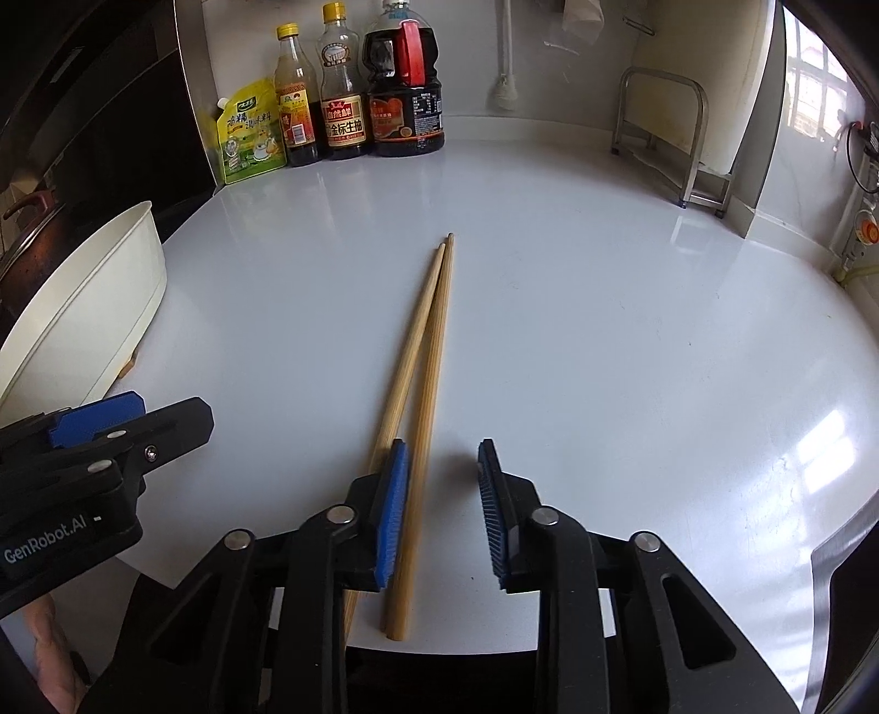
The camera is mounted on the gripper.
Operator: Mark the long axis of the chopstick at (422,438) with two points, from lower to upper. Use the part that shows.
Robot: (396,640) and (451,233)
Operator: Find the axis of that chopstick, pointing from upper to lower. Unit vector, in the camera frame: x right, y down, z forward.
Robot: [-0.10, 0.77, -0.63]
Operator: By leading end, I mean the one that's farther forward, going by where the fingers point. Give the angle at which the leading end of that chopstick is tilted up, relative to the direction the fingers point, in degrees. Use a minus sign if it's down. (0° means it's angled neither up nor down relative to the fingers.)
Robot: 39
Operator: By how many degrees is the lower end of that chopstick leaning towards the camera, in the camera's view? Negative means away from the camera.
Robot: 38
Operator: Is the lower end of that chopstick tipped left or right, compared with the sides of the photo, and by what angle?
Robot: 8° left
